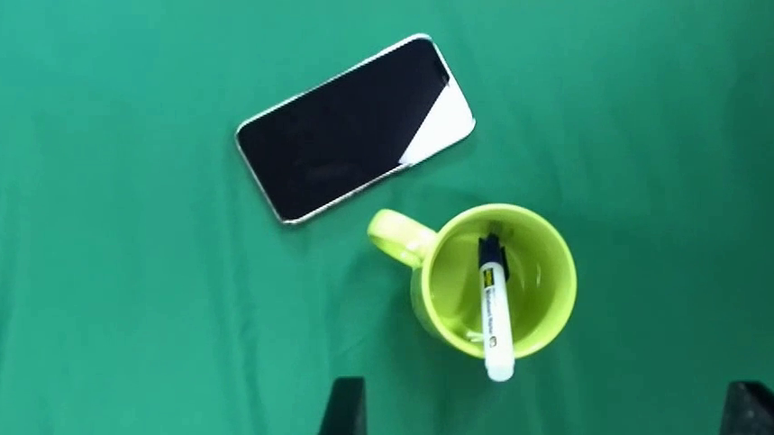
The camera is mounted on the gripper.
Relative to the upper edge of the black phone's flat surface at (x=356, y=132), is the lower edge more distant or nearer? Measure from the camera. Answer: Nearer.
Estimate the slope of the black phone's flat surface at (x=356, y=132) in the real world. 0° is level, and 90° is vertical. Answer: 1 degree.
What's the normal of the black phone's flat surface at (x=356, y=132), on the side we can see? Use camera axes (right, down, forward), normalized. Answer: [0.06, -0.15, -0.99]
